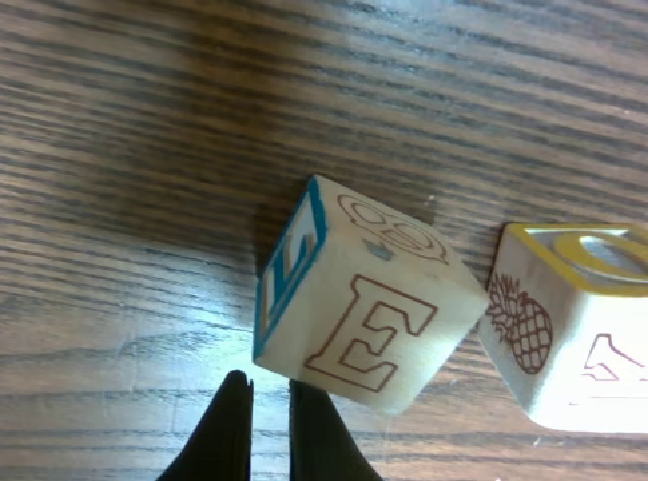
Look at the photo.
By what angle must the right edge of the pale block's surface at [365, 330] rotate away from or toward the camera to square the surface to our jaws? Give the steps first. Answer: Normal (right, down, forward): [0.08, 0.41, -0.91]
Line between the fingertips: [0.99, 0.01, 0.14]
Result: turn it 2 deg away from the camera
